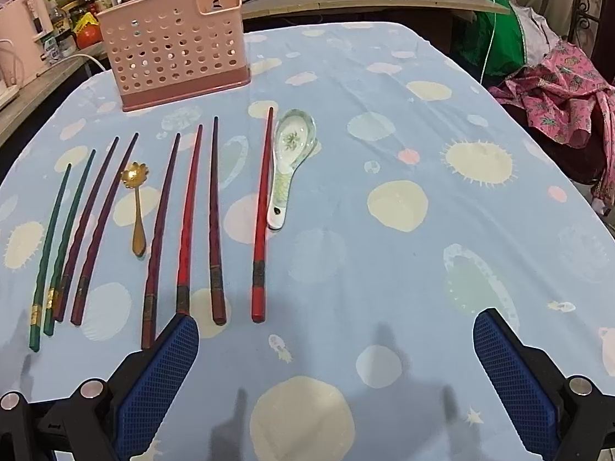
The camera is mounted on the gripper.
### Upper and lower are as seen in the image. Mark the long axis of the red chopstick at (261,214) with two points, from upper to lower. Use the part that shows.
(271,107) and (257,322)

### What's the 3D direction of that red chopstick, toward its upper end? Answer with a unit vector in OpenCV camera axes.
(-0.04, -0.75, 0.66)

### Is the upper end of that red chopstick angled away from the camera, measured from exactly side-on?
yes

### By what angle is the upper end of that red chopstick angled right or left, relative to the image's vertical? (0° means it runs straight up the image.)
4 degrees right

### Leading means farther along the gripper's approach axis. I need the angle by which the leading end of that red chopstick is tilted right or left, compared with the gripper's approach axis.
7 degrees left

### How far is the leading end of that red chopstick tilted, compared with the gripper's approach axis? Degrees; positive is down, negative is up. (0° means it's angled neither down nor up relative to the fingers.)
-33

